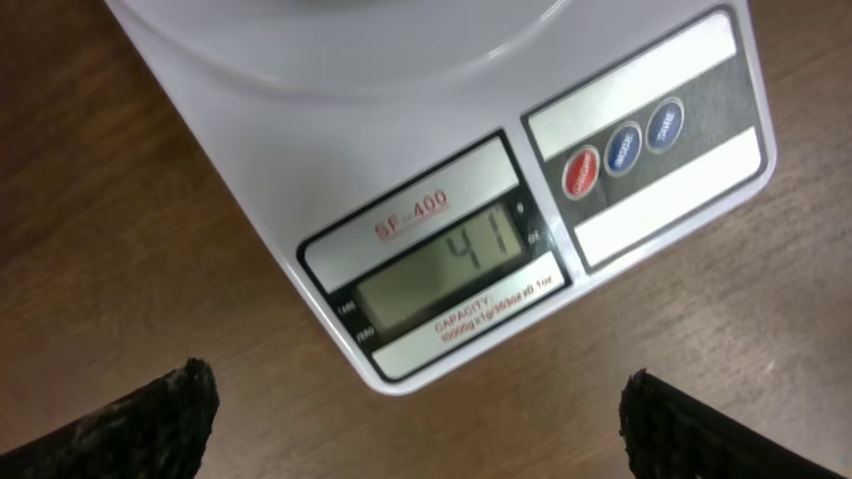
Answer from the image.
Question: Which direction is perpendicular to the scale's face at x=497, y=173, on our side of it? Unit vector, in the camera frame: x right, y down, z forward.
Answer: x=0.15, y=0.27, z=-0.95

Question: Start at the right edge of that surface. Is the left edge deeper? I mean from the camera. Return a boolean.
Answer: false

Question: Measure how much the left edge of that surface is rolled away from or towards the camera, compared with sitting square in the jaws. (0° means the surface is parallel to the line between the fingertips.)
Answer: 9 degrees towards

